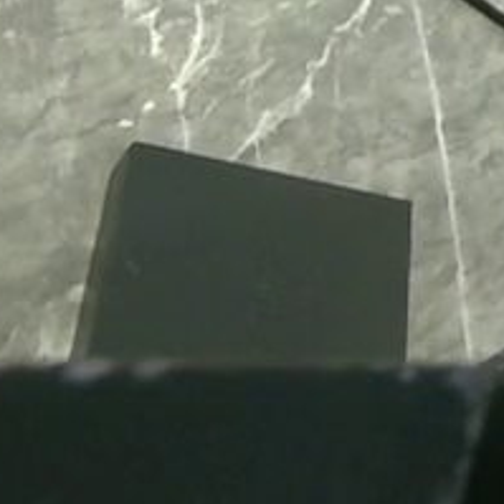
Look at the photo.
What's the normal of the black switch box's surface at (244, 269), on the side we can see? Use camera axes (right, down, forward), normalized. (0.33, -0.38, -0.87)
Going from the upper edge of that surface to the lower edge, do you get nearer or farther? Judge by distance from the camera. nearer
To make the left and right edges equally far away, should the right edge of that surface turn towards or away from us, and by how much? turn it 20° towards us
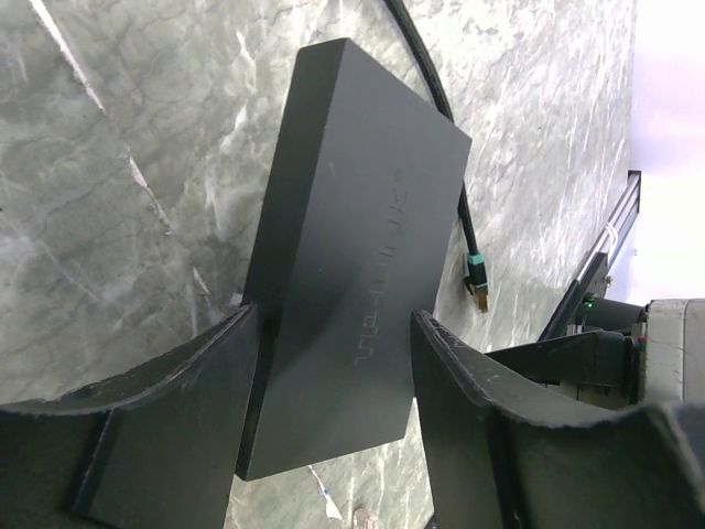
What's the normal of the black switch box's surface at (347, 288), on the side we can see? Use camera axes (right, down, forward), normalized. (0.70, 0.18, -0.69)
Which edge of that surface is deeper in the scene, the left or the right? the right edge
